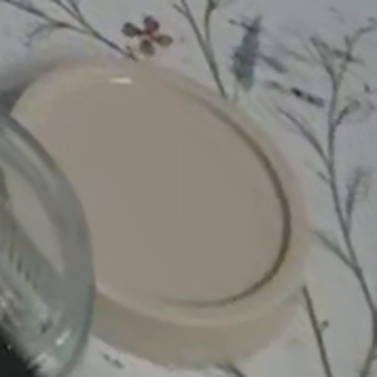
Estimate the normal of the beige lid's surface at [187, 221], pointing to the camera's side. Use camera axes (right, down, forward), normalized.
[0.17, -0.53, -0.83]
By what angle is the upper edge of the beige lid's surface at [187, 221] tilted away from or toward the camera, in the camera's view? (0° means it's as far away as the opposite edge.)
away by 32°
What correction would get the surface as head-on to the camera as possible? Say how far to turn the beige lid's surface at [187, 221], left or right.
turn it left by 12°
